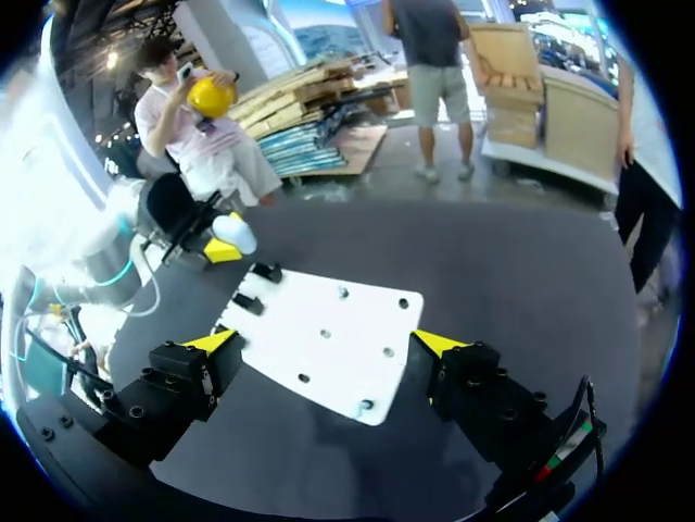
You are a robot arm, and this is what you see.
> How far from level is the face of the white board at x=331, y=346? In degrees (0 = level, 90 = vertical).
1 deg.
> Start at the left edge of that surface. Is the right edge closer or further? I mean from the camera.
Closer.
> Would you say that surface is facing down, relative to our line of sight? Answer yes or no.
No.
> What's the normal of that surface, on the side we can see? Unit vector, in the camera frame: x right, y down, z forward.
(-0.33, -0.60, -0.73)
